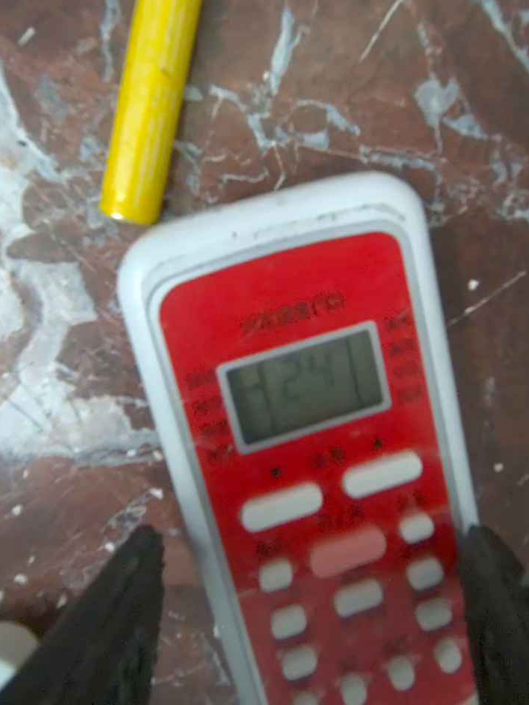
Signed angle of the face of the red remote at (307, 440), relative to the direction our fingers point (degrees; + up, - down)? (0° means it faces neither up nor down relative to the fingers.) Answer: 18
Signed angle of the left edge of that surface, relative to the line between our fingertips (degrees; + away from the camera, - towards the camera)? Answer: -6
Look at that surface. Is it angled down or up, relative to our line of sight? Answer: down
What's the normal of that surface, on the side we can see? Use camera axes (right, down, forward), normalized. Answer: [0.03, 0.31, -0.95]
